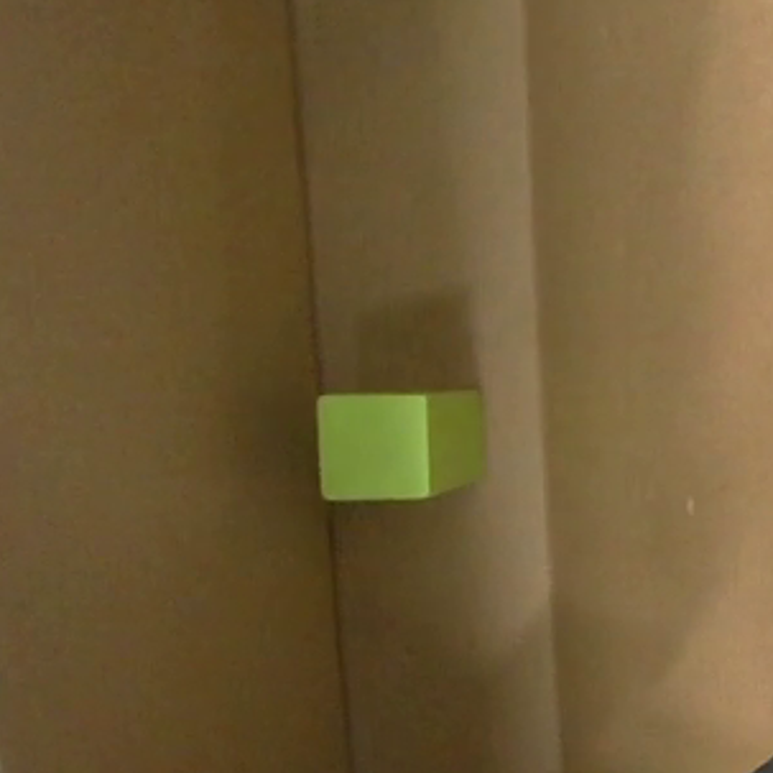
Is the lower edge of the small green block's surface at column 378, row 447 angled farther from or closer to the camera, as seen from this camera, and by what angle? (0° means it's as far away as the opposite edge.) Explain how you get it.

Normal (right, down, forward): [-0.56, 0.03, -0.82]
Result: 5° farther

